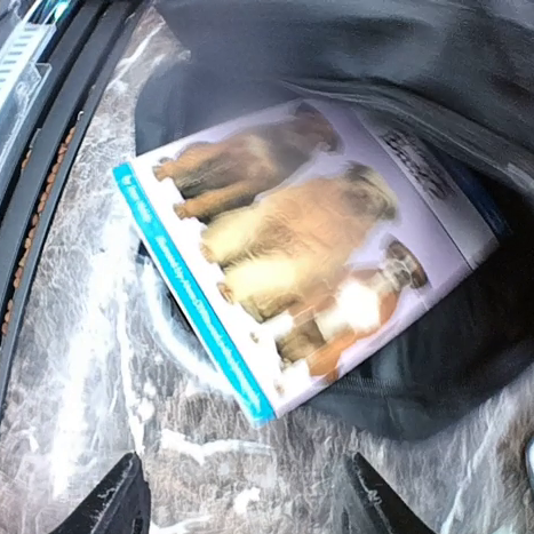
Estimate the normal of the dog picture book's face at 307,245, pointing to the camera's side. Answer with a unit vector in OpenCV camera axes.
(0.22, -0.31, -0.93)
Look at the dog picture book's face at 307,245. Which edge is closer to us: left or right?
the left edge
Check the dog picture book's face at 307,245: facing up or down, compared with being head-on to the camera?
up
